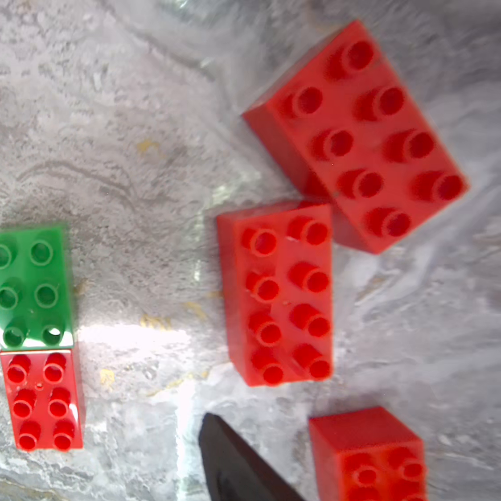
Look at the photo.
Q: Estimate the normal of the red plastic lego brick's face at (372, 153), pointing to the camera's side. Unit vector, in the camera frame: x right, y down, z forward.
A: [0.39, 0.22, -0.90]
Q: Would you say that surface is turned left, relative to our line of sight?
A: No.
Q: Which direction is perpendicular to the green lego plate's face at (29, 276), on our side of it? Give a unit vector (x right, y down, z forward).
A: [0.40, 0.22, -0.89]
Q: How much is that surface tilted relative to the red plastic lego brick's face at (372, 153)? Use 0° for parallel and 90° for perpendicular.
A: 1 degree.
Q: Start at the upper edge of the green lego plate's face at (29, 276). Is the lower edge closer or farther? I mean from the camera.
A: Farther.
